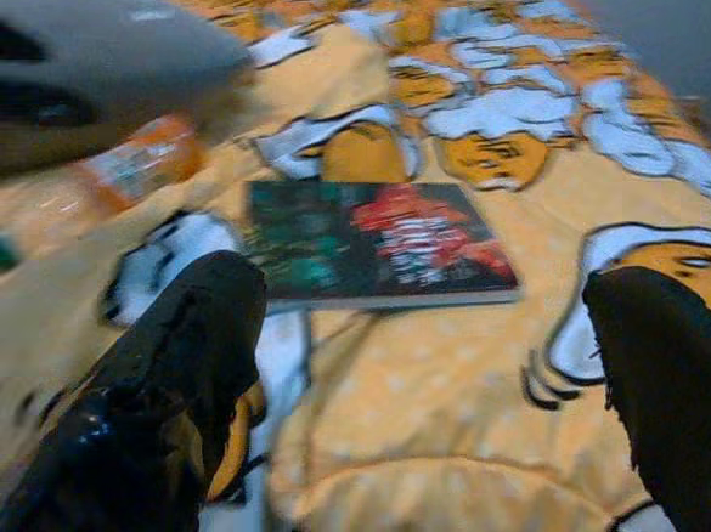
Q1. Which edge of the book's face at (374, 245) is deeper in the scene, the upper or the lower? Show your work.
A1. Normal (right, down, forward): x=0.12, y=-0.72, z=-0.68
Result: Upper.

